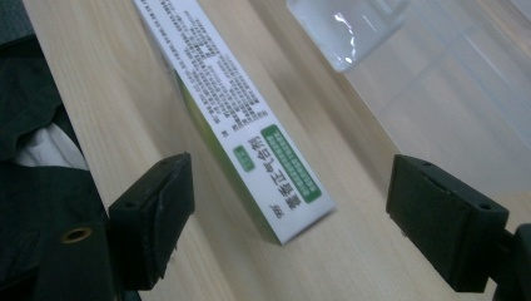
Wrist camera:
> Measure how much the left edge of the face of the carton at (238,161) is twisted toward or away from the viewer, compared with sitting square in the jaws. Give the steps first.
Normal (right, down, forward): x=0.13, y=-0.28, z=-0.95
Line between the fingertips: x=1.00, y=0.01, z=0.01
Result: Toward by 7°
